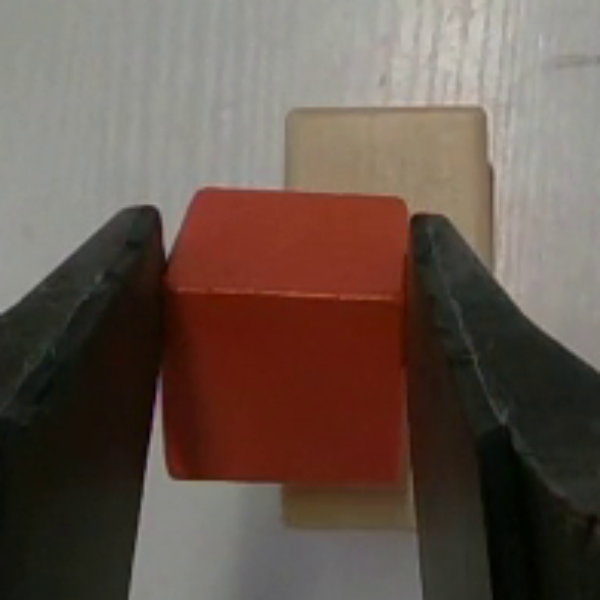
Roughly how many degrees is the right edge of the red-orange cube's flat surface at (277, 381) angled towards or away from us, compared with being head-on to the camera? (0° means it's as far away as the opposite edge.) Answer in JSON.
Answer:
{"direction": "towards", "degrees": 5}
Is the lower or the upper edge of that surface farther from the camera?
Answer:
lower
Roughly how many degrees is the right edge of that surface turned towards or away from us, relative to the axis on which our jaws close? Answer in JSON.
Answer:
{"direction": "towards", "degrees": 2}
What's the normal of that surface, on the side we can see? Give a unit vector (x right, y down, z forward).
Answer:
(-0.06, 0.48, -0.87)
